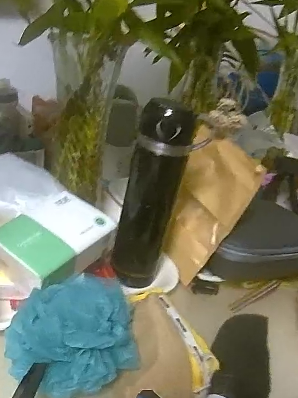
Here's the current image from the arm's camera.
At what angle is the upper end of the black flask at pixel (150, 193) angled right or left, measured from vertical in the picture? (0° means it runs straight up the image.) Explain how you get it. Ends: upper (169, 99); lower (129, 288)
Result: Right by 12 degrees
